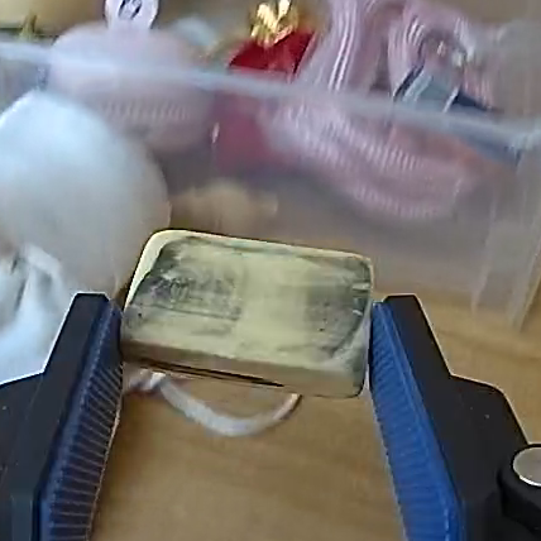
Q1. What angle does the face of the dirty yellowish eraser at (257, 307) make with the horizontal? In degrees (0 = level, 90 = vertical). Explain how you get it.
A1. Normal (right, down, forward): x=0.03, y=-0.55, z=-0.83
Up: x=0.01, y=-0.67, z=-0.74
Result: 8°.

